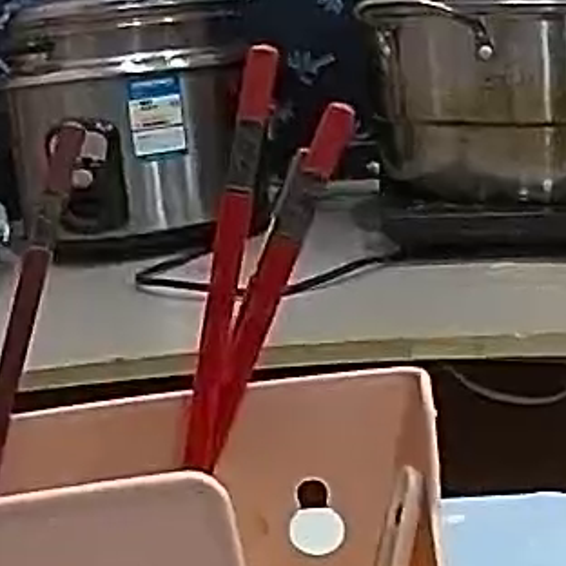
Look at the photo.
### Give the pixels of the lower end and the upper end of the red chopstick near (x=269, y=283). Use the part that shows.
(x=203, y=468) and (x=337, y=102)

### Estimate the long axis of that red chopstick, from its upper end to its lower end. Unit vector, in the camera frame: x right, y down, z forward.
x=-0.33, y=0.94, z=-0.03

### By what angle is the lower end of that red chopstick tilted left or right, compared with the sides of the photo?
20 deg left

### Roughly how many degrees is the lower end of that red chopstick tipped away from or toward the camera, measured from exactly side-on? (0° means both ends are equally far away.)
2 deg toward the camera

